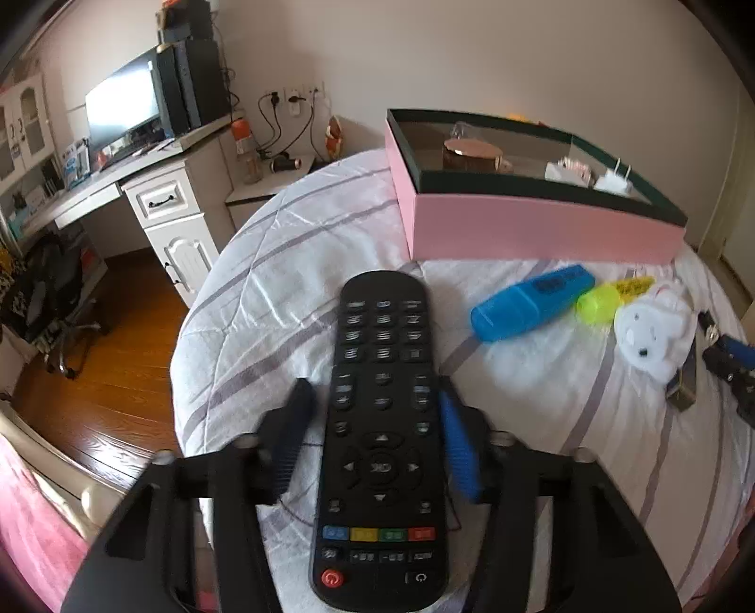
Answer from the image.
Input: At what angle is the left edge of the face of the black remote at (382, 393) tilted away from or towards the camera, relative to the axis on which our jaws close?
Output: 4 deg away from the camera
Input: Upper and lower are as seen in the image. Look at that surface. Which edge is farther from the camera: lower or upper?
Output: the upper edge
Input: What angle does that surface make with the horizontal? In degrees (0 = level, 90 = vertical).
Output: 1 deg
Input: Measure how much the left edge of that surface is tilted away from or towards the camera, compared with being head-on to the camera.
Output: 1 deg away from the camera
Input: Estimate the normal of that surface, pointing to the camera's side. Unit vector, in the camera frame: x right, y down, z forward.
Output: x=-0.03, y=-0.68, z=-0.73
